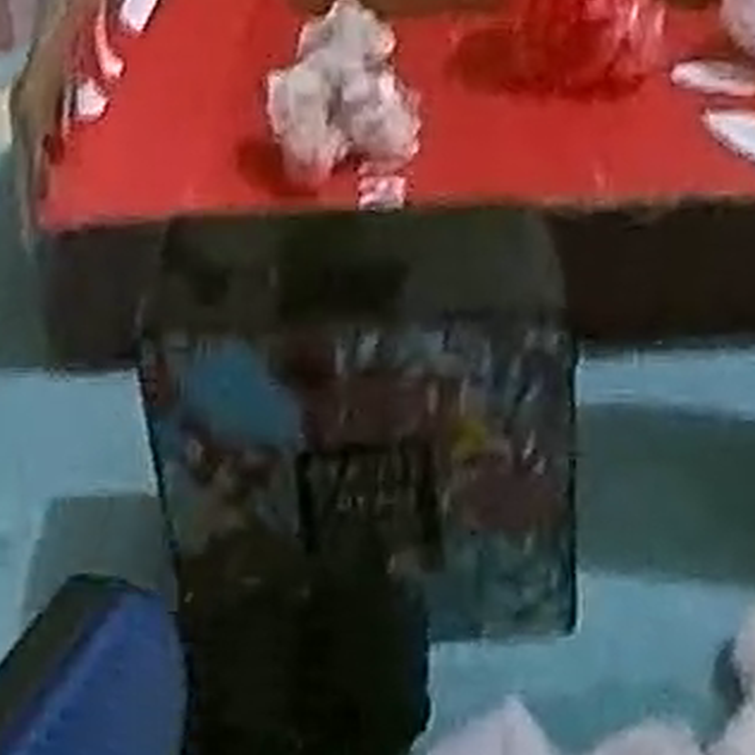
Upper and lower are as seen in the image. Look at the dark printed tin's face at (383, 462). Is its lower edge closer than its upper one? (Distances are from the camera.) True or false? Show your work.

Normal (right, down, forward): x=0.04, y=0.52, z=-0.85
Result: false

